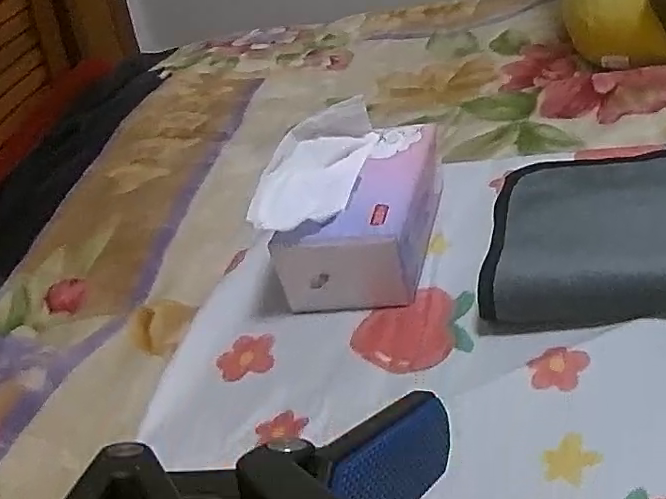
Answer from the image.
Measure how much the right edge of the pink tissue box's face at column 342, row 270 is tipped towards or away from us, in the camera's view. towards by 18°
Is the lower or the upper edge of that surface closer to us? upper
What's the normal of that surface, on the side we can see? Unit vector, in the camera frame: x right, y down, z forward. [-0.26, 0.54, -0.80]
